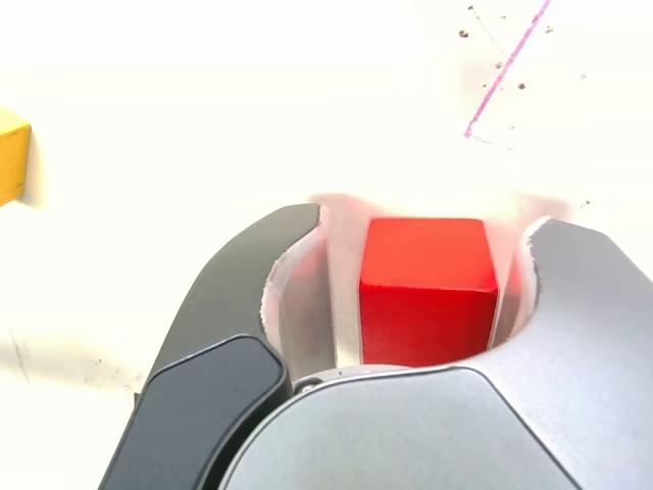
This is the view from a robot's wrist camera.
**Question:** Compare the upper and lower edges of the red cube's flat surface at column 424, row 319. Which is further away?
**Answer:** The lower edge

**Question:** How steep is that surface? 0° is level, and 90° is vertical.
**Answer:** 4 deg

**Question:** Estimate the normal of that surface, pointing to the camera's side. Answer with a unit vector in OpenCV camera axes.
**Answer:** x=-0.24, y=0.51, z=-0.82

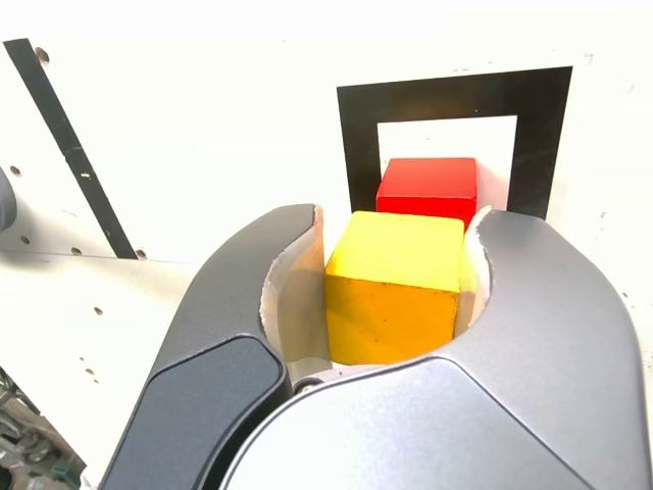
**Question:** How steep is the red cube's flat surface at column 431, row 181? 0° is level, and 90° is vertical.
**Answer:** 87 deg

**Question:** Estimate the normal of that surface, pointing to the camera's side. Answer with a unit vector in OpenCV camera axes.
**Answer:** x=-0.12, y=-0.86, z=-0.50

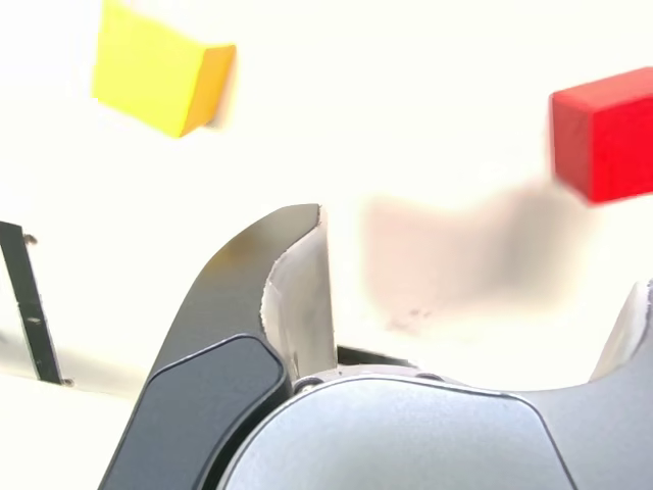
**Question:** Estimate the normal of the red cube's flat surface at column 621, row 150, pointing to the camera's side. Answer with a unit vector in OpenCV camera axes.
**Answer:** x=-0.14, y=0.48, z=-0.86

